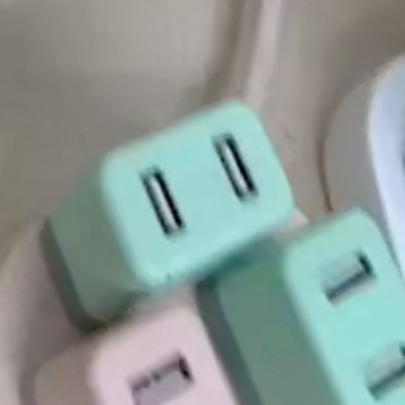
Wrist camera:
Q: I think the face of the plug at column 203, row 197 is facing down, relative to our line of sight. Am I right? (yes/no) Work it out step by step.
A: Normal (right, down, forward): x=0.37, y=-0.26, z=-0.89
Result: no
